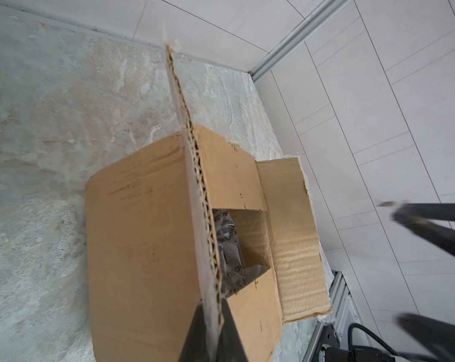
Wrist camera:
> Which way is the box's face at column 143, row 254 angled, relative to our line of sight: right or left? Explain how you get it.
Normal (right, down, forward): (-0.51, -0.10, -0.86)
Result: Left.
